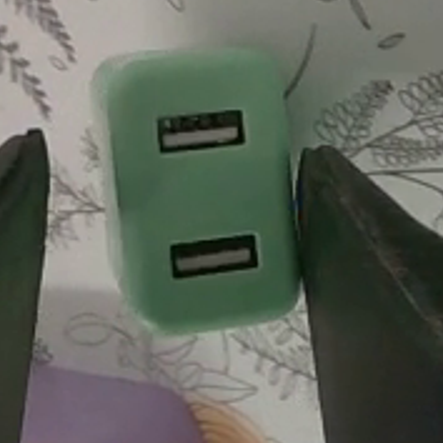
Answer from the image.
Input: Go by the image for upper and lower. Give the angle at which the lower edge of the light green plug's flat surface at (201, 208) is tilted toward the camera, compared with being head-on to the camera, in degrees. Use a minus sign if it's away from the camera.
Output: -8
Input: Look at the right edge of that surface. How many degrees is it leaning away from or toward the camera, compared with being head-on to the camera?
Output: Away by 6°.
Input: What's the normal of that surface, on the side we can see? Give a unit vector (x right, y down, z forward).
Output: (0.12, 0.16, -0.98)
